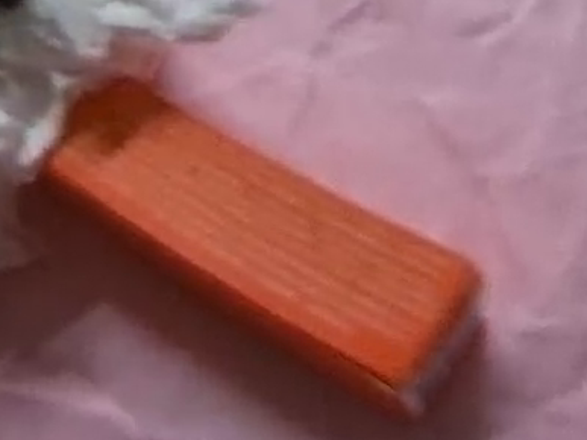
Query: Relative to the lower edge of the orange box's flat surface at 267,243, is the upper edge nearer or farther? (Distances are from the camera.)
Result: Farther.
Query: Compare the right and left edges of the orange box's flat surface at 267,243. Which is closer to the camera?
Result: Right.
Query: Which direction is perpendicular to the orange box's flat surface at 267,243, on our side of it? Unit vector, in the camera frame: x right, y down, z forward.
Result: x=-0.19, y=-0.40, z=-0.90
